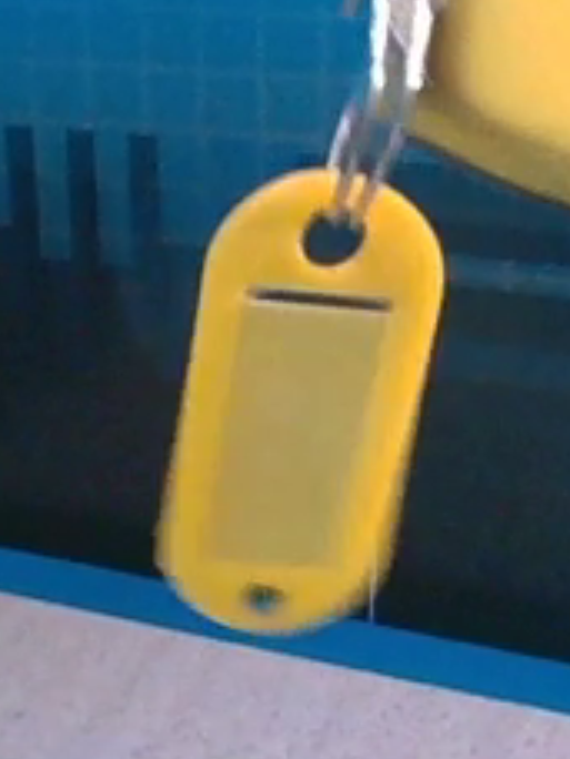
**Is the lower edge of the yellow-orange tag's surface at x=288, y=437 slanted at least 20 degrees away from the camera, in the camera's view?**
yes

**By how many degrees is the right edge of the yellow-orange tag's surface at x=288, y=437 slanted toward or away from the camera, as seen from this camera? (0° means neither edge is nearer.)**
toward by 11 degrees

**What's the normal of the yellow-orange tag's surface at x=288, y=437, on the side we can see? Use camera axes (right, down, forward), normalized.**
(-0.16, 0.54, -0.83)

